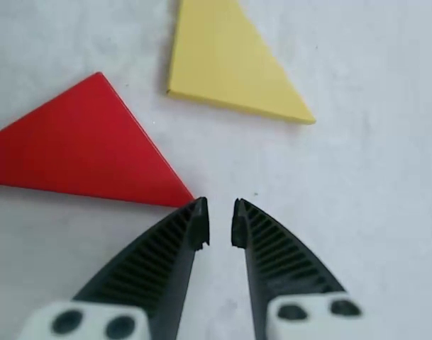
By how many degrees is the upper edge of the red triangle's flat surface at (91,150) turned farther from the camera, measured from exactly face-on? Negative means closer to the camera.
3
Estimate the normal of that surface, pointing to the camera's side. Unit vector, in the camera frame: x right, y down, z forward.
x=0.26, y=0.01, z=-0.96
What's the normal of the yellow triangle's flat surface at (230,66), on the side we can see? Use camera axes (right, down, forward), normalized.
x=0.23, y=-0.02, z=-0.97
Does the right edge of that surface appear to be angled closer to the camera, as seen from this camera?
No.
